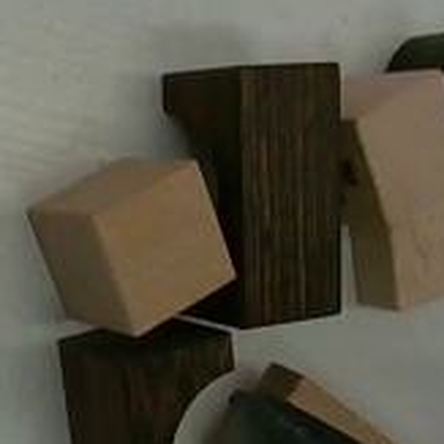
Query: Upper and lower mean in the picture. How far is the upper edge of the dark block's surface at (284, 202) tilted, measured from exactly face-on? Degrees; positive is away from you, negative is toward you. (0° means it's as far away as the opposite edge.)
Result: -3
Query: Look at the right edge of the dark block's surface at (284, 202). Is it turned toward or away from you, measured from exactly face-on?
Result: Away.
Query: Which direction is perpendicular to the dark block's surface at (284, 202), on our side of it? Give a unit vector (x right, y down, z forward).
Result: (0.60, 0.06, -0.80)
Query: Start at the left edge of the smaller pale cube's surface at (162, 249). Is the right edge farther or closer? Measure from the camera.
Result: Farther.
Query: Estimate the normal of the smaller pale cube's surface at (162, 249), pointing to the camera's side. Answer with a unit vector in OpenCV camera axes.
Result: (0.59, 0.06, -0.81)
